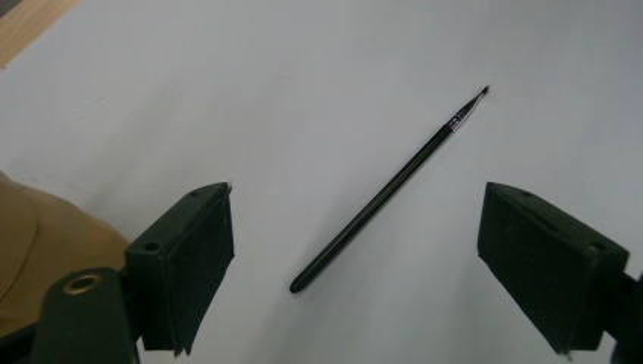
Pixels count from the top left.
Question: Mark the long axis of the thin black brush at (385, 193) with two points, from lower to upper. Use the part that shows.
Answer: (291, 291) and (487, 87)

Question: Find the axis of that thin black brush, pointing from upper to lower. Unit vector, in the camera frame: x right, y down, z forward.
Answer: x=-0.70, y=0.68, z=-0.20

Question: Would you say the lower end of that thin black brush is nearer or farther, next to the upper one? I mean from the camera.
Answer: Nearer.

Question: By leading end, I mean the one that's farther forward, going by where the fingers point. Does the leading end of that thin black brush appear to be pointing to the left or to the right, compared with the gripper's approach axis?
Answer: To the right.

